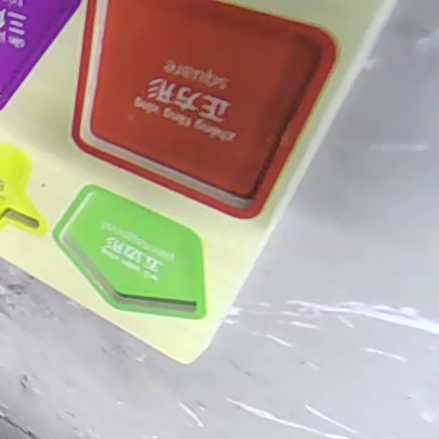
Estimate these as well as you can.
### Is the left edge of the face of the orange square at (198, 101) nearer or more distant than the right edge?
more distant

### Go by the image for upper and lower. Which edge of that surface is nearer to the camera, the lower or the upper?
upper

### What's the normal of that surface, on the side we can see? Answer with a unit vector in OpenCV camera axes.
[-0.50, 0.58, -0.64]

